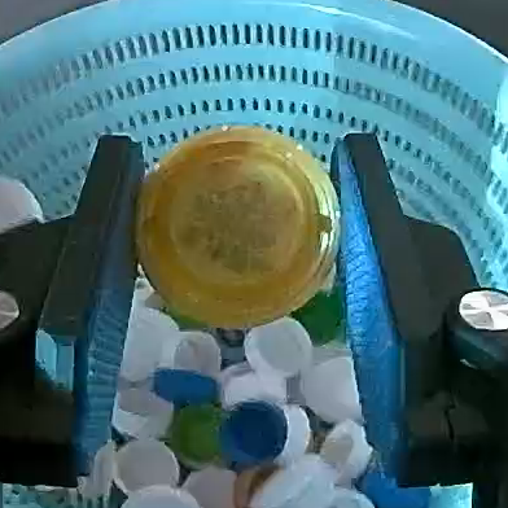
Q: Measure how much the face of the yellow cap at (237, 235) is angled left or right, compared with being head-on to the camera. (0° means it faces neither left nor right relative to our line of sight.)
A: 1 deg left
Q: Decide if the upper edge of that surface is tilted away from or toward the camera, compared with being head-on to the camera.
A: toward the camera
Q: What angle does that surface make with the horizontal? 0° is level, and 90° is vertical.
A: 42 deg
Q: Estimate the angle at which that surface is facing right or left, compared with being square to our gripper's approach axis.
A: 3 deg left
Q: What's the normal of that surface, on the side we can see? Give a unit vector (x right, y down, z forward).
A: (0.00, 0.16, -0.99)
